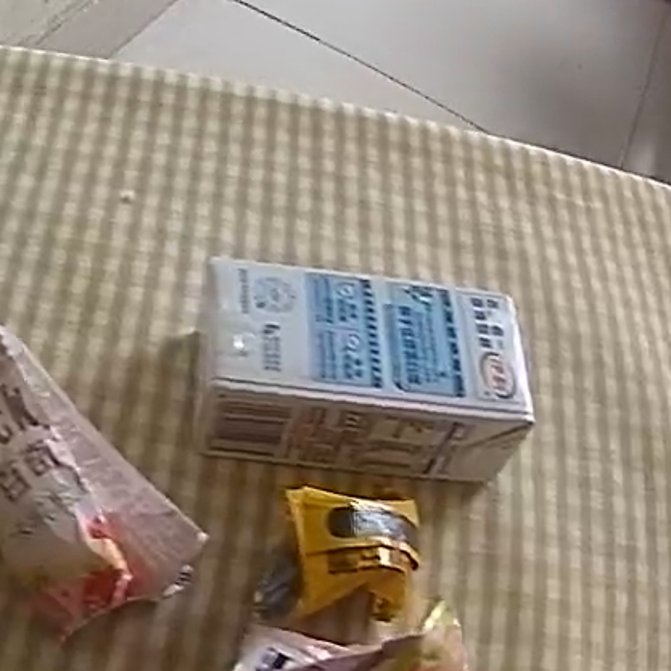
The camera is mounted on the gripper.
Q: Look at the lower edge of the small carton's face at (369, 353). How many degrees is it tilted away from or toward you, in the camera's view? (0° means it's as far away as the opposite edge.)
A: 38 degrees toward
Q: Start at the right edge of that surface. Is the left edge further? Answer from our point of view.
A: no
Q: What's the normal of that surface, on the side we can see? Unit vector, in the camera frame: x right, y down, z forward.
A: x=0.26, y=-0.60, z=-0.76
